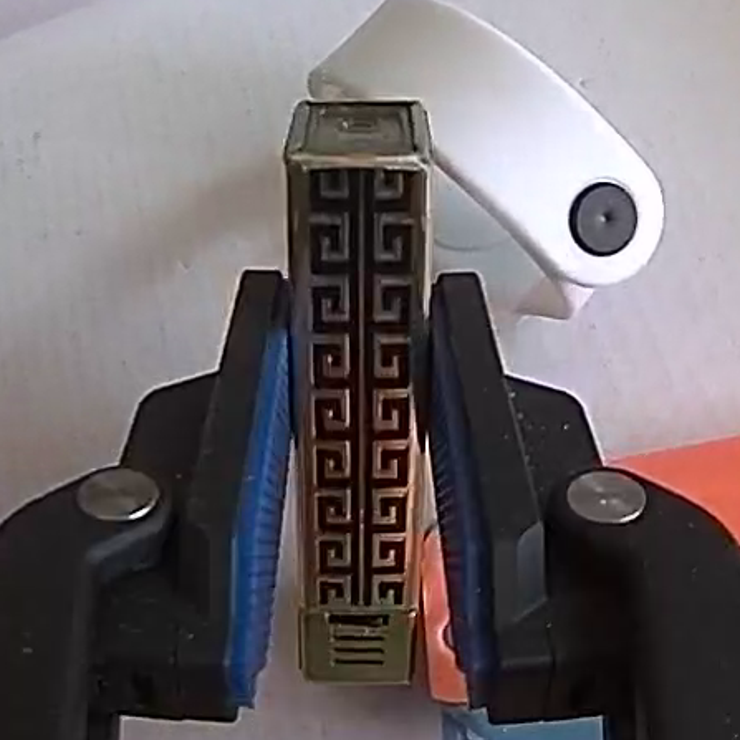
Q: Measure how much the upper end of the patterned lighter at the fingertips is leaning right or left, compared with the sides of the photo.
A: 0 degrees
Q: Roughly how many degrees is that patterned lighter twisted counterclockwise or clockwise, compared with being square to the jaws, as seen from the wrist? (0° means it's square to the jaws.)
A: 0 degrees
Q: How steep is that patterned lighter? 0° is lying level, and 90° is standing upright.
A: 39 degrees
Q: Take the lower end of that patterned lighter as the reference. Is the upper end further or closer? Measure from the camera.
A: closer
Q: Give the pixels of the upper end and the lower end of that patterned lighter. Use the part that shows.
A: (357, 103) and (353, 683)
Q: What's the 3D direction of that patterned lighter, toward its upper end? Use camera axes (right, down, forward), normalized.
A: [0.01, -0.91, -0.42]
